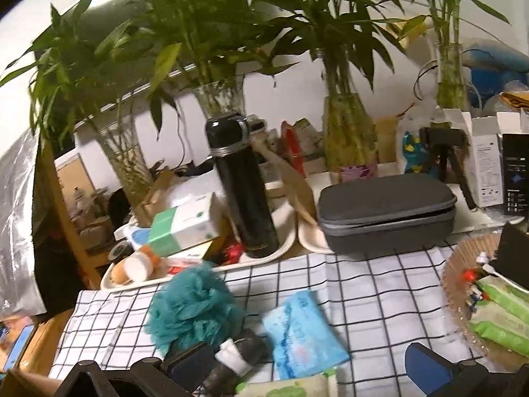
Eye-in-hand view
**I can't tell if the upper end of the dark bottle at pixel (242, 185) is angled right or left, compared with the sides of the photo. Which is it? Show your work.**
Ends: upper (221, 115); lower (265, 256)
Result: left

